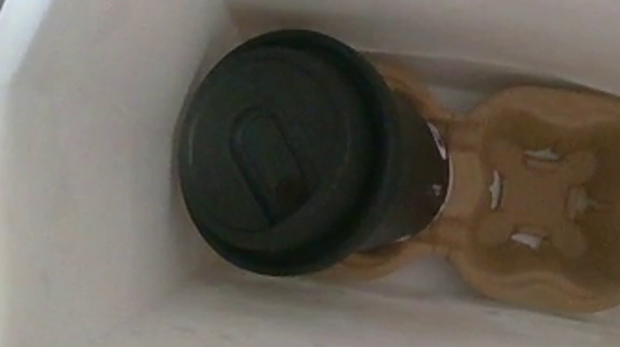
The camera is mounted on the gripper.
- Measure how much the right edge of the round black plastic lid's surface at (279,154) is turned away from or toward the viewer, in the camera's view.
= Toward by 26 degrees.
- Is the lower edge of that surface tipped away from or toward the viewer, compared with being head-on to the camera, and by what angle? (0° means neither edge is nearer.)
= Toward by 6 degrees.
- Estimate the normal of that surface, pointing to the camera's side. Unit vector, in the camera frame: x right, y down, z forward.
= x=-0.39, y=-0.06, z=-0.92
